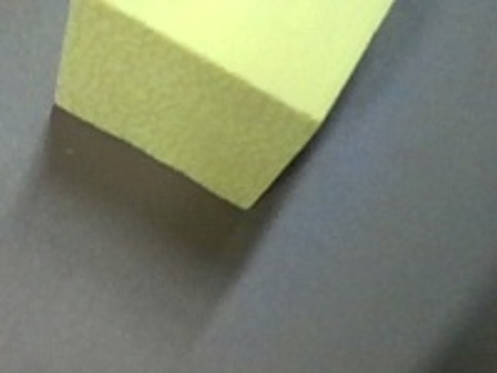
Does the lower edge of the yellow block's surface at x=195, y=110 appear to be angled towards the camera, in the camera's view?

no

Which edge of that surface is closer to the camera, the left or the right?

right

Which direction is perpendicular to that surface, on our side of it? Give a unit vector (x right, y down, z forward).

(-0.44, 0.82, -0.37)

